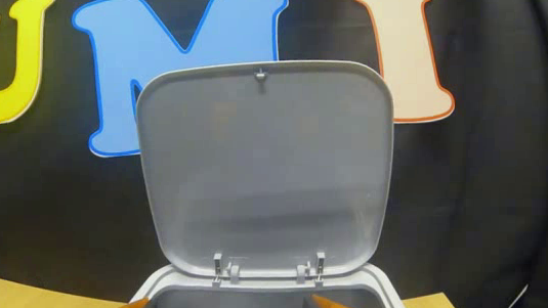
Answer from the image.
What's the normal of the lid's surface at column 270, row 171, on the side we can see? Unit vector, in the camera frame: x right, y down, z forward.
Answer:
[0.02, 0.29, -0.96]
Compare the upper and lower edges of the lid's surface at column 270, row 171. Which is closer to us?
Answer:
the upper edge
